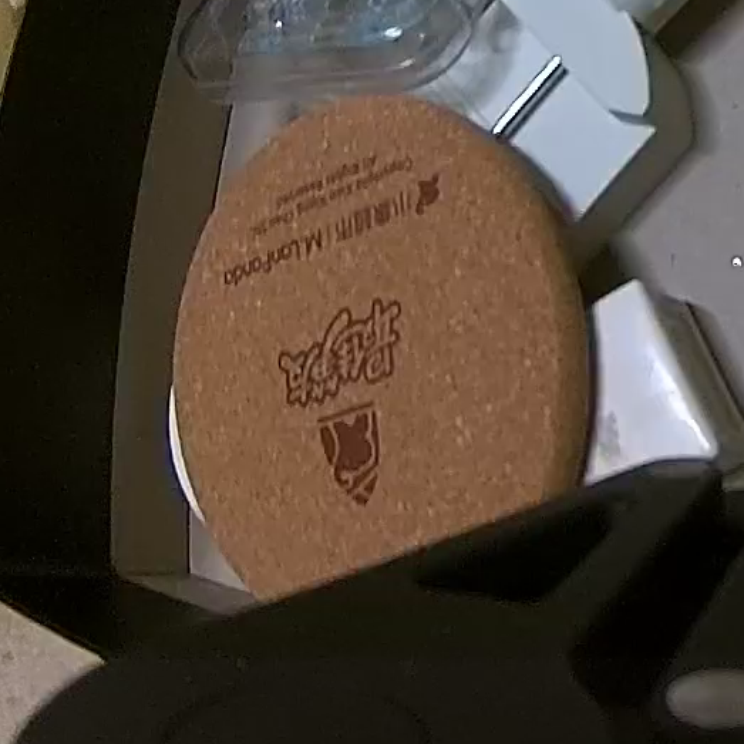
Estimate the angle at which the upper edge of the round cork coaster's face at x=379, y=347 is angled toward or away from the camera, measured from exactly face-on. away by 8 degrees
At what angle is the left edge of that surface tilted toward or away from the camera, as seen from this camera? away by 39 degrees
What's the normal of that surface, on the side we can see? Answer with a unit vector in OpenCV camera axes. x=-0.63, y=-0.08, z=-0.77
